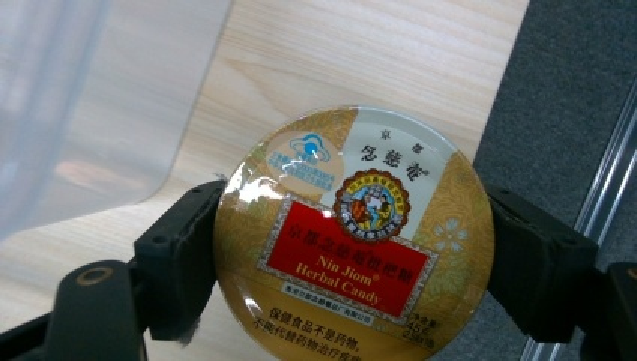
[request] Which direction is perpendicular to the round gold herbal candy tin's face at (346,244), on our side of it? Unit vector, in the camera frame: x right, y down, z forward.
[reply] x=-0.01, y=0.05, z=-1.00
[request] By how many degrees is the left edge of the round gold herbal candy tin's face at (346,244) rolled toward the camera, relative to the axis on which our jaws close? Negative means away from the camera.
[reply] -1
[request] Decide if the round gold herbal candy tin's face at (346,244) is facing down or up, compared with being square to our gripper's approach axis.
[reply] Up.
